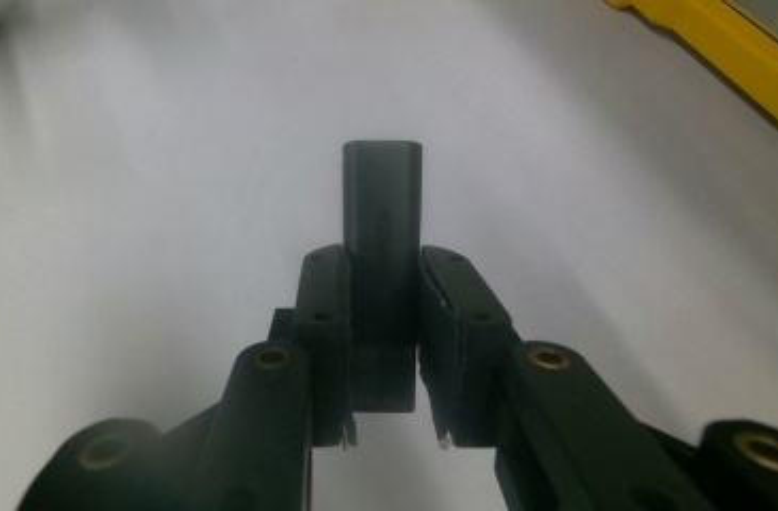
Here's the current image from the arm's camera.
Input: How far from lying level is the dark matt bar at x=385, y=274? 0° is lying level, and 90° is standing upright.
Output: 20 deg
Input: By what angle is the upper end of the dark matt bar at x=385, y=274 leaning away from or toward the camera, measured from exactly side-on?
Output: 3 deg away
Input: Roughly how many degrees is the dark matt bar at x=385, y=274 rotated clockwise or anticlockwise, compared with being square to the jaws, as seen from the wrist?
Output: 1 deg clockwise
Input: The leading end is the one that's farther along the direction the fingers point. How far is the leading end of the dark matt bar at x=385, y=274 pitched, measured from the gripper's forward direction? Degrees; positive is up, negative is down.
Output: 67
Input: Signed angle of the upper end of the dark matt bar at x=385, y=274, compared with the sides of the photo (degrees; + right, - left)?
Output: 1
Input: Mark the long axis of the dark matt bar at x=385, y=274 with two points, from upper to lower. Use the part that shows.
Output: x=386, y=141 and x=384, y=410
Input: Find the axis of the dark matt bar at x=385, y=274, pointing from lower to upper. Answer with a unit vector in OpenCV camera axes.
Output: x=0.01, y=-1.00, z=0.10
